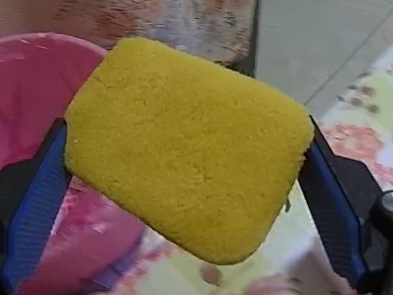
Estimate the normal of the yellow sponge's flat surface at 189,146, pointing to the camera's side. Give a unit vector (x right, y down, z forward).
x=-0.11, y=-0.25, z=-0.96

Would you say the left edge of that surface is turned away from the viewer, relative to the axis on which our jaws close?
Yes.

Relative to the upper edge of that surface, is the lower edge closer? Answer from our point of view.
Yes.

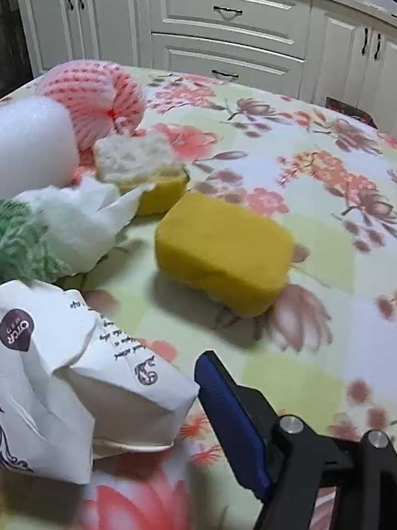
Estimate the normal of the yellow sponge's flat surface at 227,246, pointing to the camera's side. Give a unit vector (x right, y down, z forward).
x=0.16, y=-0.63, z=-0.76

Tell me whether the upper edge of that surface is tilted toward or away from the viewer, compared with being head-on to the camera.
Away from the viewer.

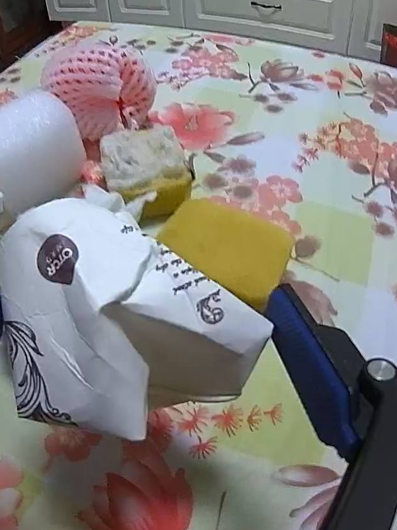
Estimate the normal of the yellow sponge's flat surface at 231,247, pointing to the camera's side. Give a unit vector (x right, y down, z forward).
x=0.05, y=-0.55, z=-0.83

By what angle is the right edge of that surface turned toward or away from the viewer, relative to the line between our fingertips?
5 degrees toward the viewer.

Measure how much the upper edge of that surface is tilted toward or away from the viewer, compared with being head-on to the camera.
36 degrees away from the viewer.

